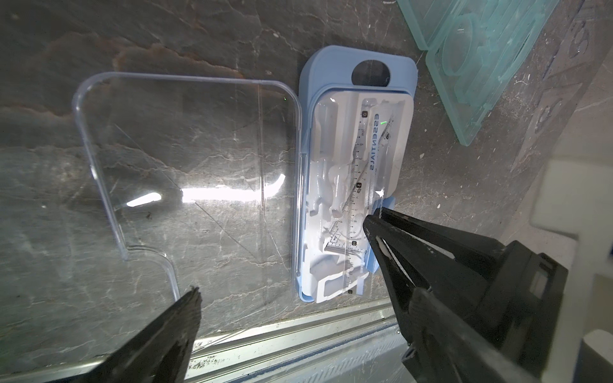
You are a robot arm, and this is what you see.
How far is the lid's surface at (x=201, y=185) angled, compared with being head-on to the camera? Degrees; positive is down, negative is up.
22
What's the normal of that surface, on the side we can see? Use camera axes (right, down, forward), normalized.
(0.51, 0.40, -0.76)
